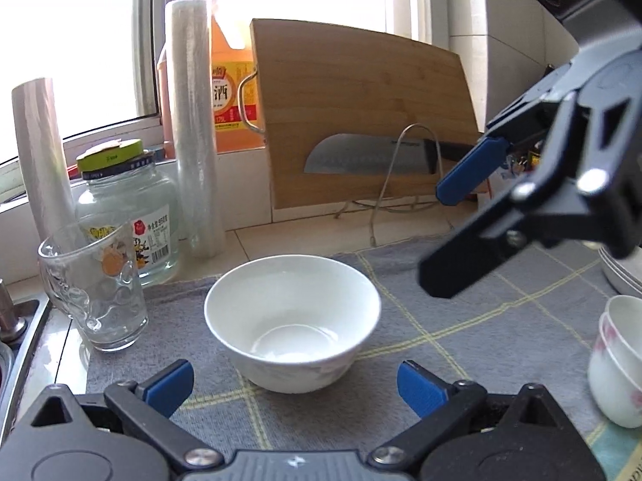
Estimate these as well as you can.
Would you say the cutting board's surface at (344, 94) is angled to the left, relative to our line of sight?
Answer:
nope
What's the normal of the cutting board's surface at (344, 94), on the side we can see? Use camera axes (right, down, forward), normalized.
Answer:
(0.36, 0.02, -0.93)
